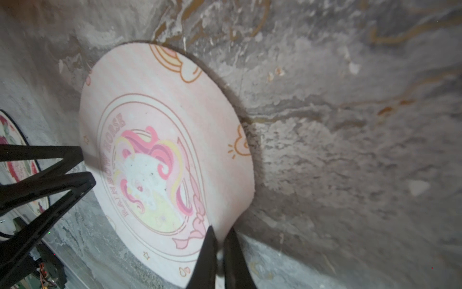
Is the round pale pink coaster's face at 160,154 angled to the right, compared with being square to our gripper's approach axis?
no
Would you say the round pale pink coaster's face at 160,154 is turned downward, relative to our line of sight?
yes
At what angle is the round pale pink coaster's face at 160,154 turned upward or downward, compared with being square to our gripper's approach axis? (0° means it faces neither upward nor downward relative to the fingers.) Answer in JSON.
{"direction": "up", "degrees": 10}
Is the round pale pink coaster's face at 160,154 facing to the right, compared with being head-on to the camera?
no
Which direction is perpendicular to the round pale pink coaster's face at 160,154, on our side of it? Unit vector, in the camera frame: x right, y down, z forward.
(-0.40, 0.26, -0.88)
